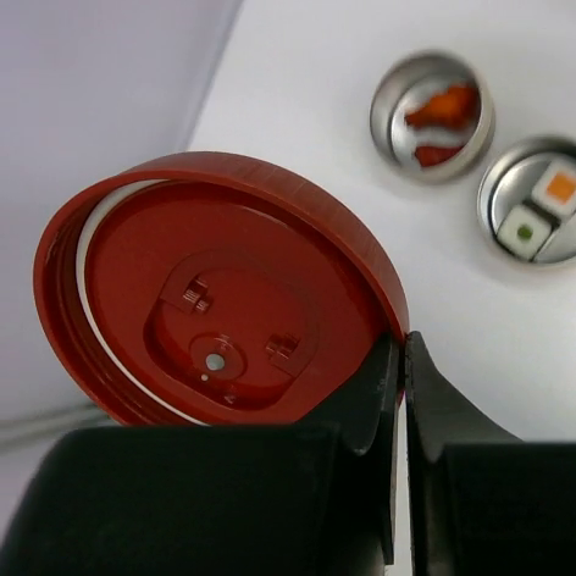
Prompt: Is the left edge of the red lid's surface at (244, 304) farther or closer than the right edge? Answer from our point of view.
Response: farther

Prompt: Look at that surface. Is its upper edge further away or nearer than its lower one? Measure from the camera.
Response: nearer

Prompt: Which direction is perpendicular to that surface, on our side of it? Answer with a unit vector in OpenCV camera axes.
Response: (-0.32, 0.51, -0.80)

